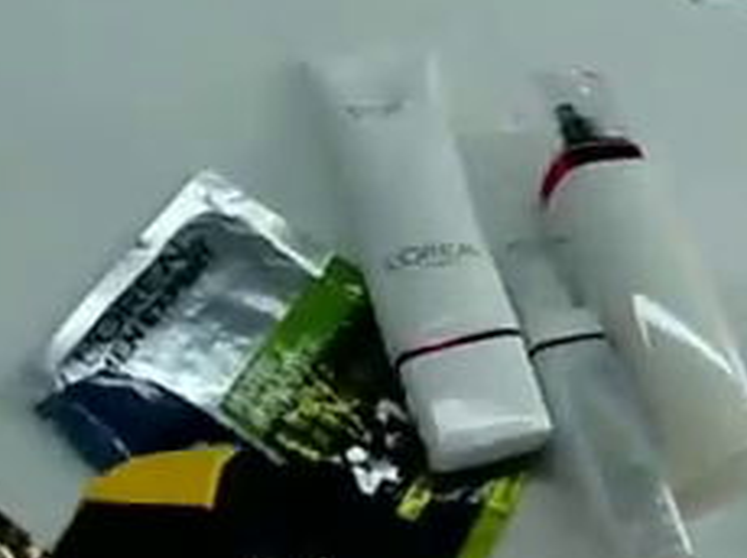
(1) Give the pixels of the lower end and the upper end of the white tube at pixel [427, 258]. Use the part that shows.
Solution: [495, 466] and [373, 46]
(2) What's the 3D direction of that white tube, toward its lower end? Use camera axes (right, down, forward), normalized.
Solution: x=0.18, y=0.82, z=-0.54
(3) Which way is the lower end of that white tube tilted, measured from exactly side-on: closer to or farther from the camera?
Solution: Closer to the camera
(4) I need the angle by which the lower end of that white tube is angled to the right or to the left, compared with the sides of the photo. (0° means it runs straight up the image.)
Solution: 16° to the right
